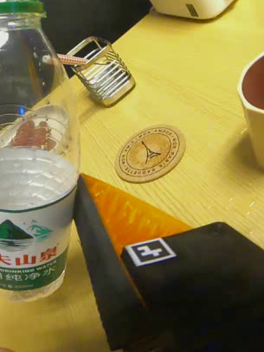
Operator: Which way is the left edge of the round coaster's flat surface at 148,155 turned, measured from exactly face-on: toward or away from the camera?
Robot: Away
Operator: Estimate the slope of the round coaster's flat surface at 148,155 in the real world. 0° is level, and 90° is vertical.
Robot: 2 degrees
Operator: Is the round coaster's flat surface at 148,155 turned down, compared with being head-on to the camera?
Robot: No
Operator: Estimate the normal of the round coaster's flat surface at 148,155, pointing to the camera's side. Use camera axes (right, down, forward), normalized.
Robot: [-0.37, -0.56, -0.74]
